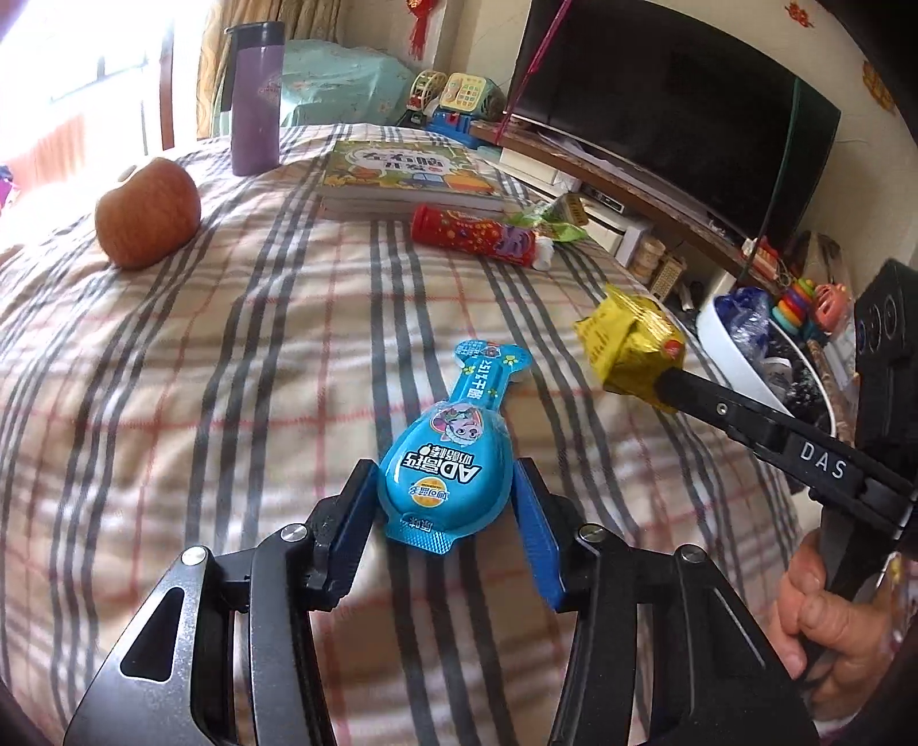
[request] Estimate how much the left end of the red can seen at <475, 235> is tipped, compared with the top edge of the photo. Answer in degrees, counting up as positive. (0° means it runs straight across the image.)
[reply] 14
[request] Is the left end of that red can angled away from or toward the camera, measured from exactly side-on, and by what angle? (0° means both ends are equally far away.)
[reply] 0 degrees
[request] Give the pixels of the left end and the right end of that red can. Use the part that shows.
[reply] <412, 222> and <536, 252>
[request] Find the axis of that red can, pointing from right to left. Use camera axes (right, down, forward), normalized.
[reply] x=-0.97, y=-0.24, z=-0.05
